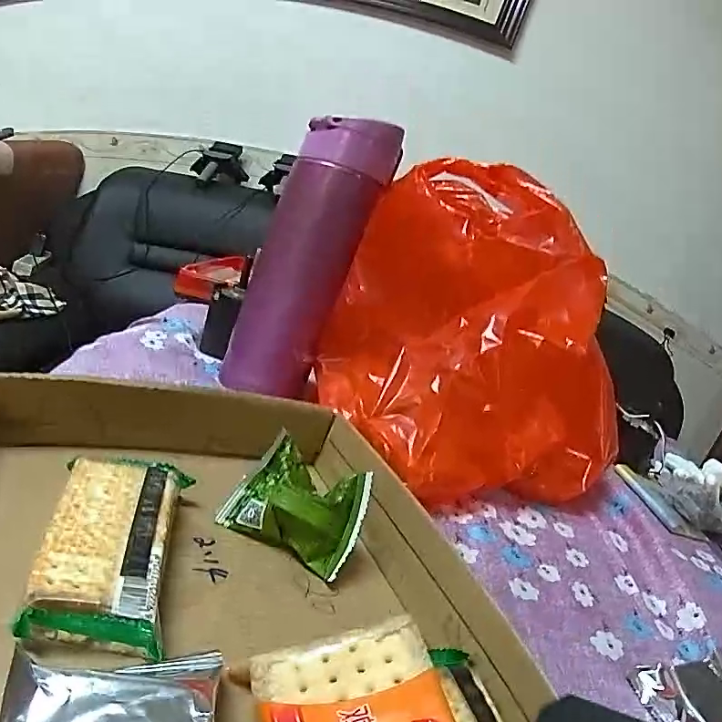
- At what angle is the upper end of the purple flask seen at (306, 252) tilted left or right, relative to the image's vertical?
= 20 degrees right
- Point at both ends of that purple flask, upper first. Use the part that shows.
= (362, 113) and (256, 396)
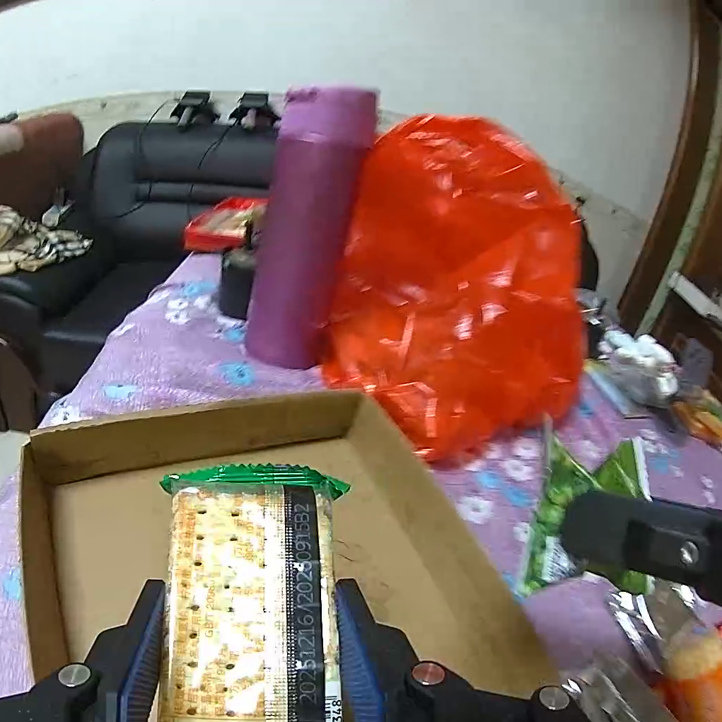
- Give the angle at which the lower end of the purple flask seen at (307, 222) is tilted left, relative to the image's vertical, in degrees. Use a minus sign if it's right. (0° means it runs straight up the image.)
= 12
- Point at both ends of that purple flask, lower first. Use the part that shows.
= (277, 365) and (335, 82)
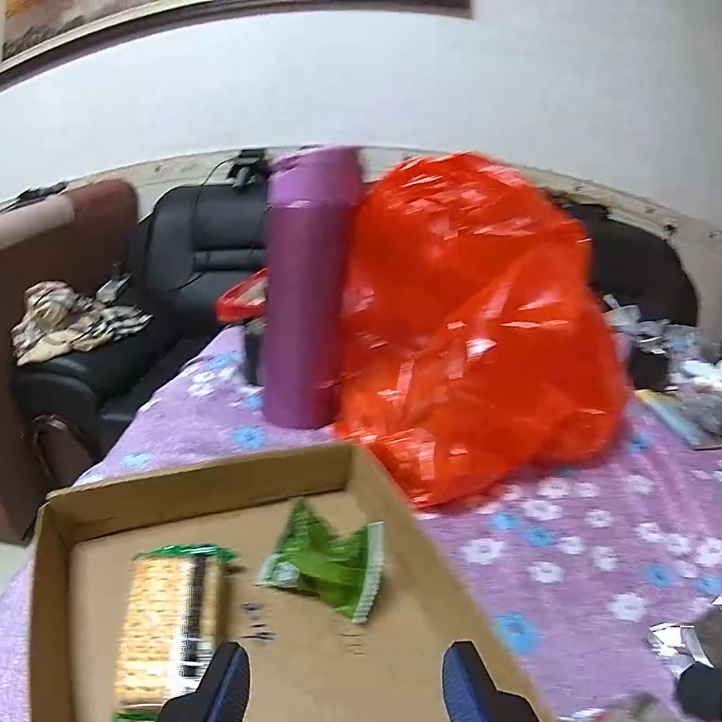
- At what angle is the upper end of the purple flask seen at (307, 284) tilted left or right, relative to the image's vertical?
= 5 degrees right
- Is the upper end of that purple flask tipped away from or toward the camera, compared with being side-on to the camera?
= toward the camera
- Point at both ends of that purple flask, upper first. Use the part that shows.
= (321, 144) and (296, 428)
